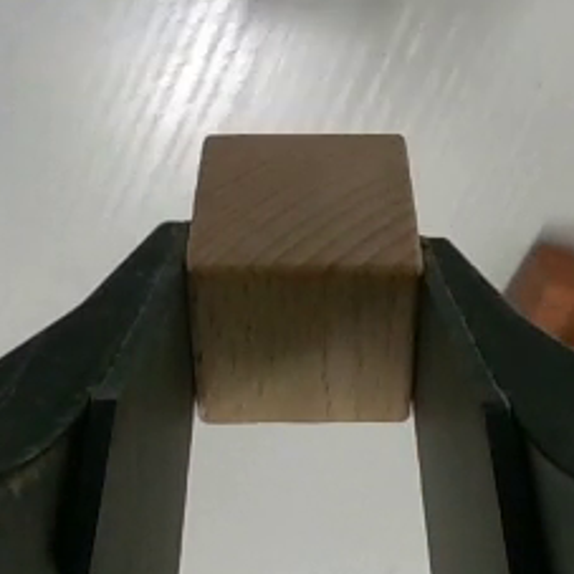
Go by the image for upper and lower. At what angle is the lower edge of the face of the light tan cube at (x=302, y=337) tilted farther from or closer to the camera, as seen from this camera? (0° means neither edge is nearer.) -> 48 degrees farther from the camera.
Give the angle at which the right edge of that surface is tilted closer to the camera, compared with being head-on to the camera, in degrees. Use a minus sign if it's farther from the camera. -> 2
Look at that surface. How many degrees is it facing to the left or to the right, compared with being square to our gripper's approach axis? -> 1 degree to the left.
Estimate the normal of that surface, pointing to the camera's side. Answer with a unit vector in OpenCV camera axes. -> x=-0.03, y=0.71, z=-0.70
